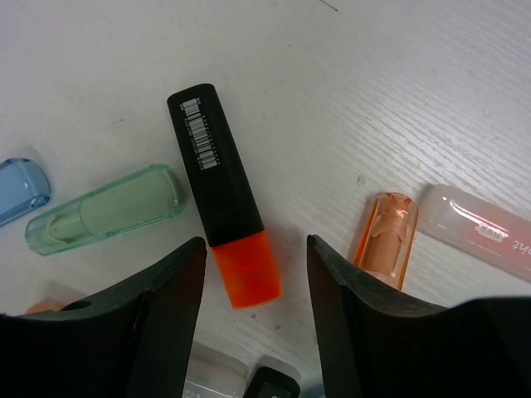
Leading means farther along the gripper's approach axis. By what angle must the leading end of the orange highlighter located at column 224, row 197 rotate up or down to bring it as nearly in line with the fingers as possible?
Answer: Turn it 42° down.
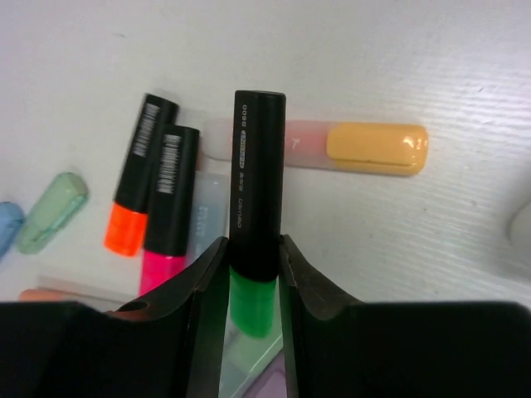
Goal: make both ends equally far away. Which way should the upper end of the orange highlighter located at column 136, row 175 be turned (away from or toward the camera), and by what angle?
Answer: Turn it 11° away from the camera.
